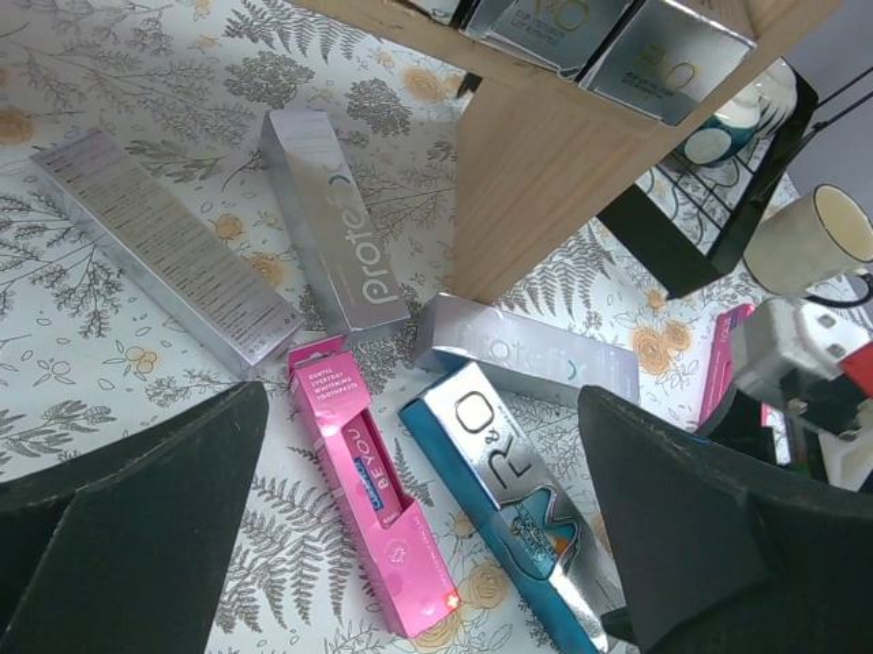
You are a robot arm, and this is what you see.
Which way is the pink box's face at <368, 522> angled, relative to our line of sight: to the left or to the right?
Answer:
right
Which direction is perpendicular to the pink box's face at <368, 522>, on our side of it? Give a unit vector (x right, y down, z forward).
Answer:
(0.39, -0.38, -0.84)
